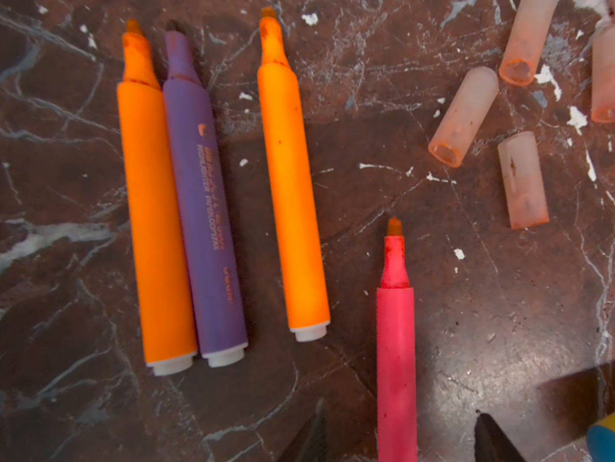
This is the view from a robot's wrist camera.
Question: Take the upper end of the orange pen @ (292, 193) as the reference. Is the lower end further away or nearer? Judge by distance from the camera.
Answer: Nearer

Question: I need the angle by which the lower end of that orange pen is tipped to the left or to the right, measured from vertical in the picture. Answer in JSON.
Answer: {"direction": "right", "degrees": 7}

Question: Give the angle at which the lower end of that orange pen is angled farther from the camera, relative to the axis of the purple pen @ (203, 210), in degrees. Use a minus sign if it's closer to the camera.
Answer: 0

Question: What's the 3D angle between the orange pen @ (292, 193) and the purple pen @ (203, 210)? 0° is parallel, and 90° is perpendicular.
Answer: 1 degree

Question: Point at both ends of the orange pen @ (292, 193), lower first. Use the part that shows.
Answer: (311, 340) and (268, 7)

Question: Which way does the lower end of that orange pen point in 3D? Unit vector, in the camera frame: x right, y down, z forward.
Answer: x=0.12, y=0.98, z=-0.15

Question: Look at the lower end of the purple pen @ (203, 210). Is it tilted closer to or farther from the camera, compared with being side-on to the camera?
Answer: Closer

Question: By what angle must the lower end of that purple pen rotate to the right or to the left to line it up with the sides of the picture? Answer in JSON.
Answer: {"turn": "left", "degrees": 9}

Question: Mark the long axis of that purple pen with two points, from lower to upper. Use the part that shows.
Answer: (226, 365) and (175, 23)

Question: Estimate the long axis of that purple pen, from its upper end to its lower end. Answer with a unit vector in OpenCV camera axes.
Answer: x=0.14, y=0.98, z=-0.15

